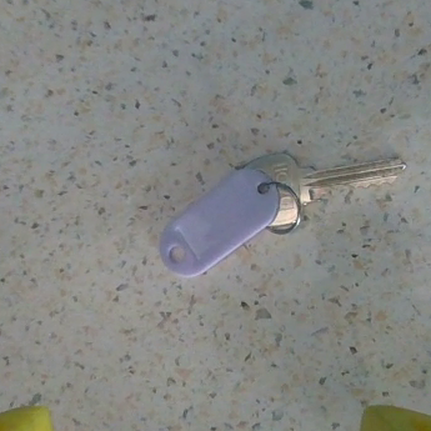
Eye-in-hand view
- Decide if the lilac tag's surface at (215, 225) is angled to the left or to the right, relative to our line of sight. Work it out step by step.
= Normal (right, down, forward): x=-0.28, y=-0.03, z=-0.96
Result: left
